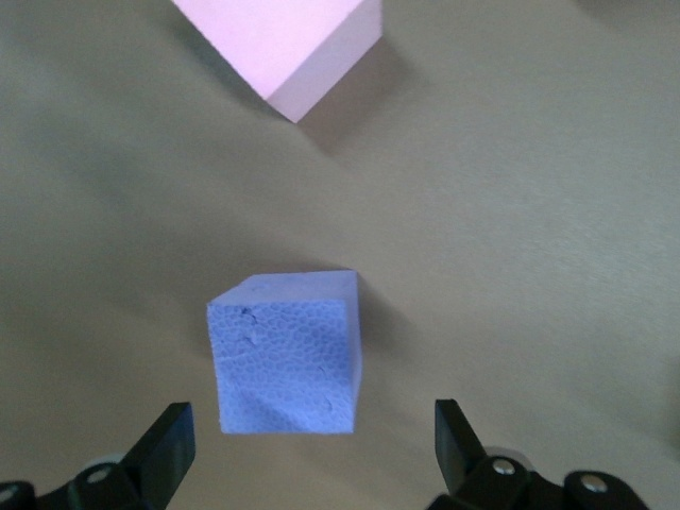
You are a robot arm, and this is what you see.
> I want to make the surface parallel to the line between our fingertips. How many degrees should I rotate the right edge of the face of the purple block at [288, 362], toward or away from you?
Turn it away from me by 6°.
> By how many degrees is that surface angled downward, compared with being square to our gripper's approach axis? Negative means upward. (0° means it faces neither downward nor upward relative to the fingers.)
2
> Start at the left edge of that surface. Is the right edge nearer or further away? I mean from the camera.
Nearer.
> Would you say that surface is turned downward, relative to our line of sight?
Yep.
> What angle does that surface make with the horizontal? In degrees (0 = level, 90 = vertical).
1°.
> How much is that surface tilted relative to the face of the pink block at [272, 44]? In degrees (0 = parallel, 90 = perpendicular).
4°.
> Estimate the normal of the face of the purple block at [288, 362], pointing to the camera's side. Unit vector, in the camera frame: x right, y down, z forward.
x=-0.09, y=0.15, z=-0.98
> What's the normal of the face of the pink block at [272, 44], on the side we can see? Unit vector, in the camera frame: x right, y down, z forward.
x=-0.11, y=0.22, z=-0.97
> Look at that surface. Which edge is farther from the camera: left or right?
Left.
